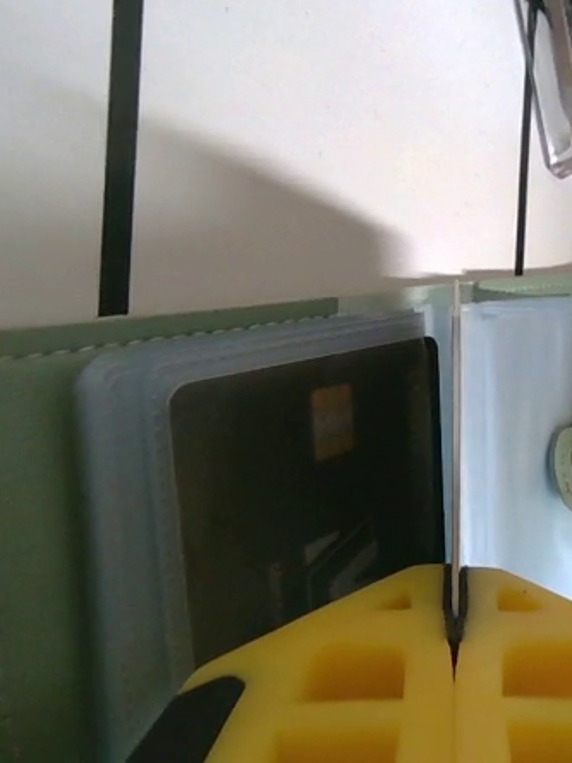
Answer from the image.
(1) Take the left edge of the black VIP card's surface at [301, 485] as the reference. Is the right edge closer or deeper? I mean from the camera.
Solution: Deeper.
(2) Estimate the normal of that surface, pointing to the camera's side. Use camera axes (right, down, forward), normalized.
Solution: (0.64, 0.03, -0.76)
